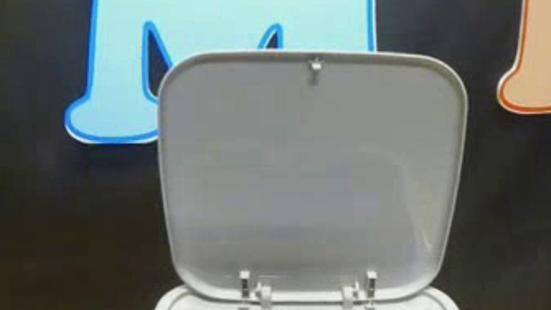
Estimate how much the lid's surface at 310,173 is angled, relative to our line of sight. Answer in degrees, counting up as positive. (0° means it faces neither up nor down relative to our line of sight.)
-24
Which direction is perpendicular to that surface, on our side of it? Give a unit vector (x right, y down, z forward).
[-0.03, 0.37, -0.93]
